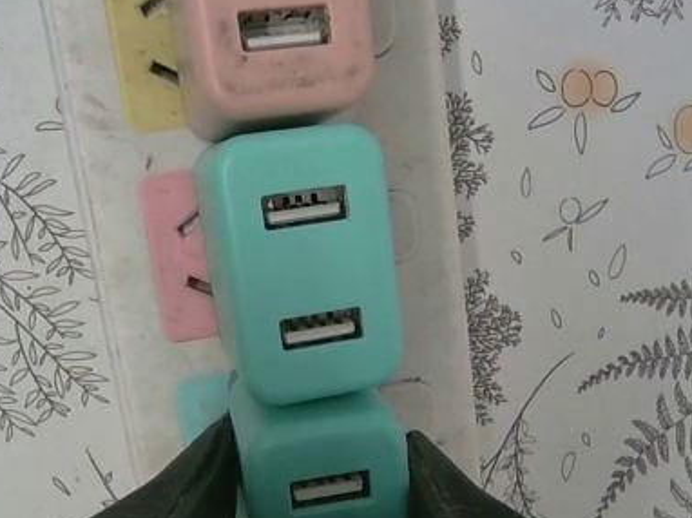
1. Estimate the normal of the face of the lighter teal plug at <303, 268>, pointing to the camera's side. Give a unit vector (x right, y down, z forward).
(0.19, 0.10, -0.98)
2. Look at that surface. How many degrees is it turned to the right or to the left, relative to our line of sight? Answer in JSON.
{"direction": "right", "degrees": 8}
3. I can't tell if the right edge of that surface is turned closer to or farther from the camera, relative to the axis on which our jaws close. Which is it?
Farther
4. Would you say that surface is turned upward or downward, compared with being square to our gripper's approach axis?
Up
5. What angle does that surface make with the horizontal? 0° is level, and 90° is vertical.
3 degrees
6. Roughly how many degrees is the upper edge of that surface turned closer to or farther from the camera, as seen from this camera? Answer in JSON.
{"direction": "closer", "degrees": 7}
